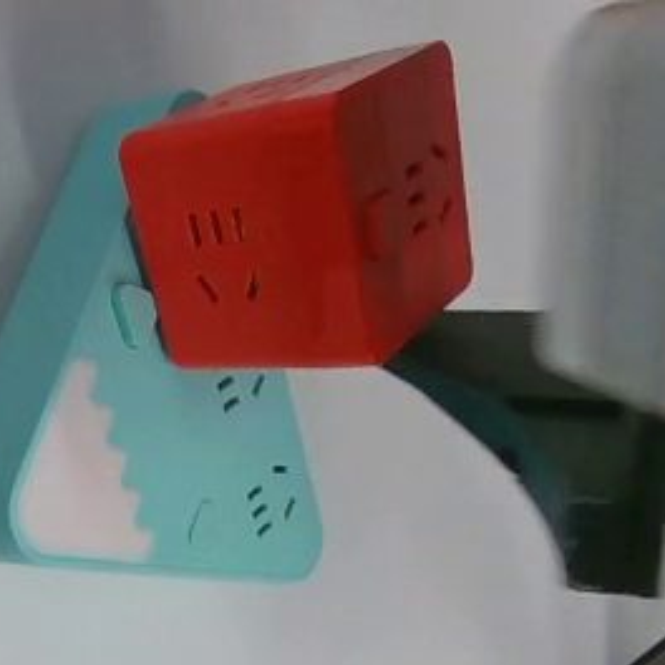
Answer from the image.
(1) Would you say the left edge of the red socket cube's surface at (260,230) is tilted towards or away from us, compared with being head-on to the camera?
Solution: Away
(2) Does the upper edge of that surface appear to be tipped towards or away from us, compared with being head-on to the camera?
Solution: Towards
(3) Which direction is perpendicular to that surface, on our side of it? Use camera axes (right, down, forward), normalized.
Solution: [-0.44, 0.39, -0.81]
